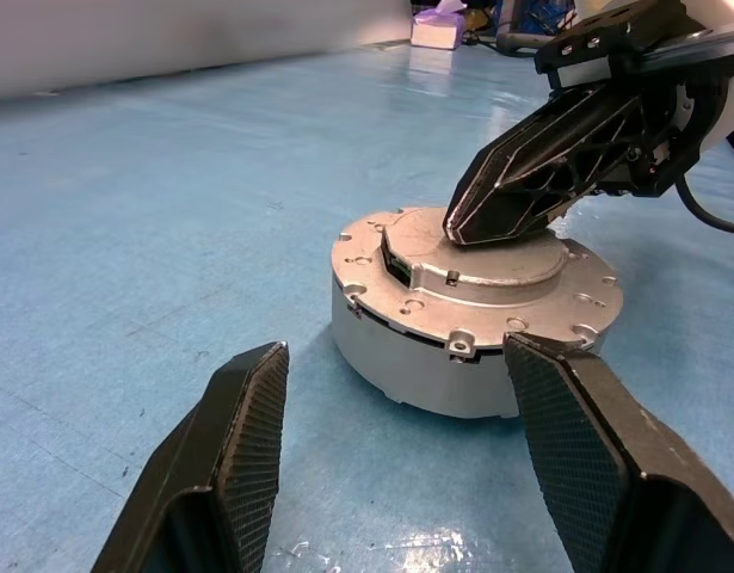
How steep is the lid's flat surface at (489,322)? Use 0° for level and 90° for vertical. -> 2 degrees
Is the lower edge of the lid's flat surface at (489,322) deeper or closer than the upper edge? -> Closer
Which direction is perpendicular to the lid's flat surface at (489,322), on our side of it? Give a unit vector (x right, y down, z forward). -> (0.04, -0.83, -0.56)
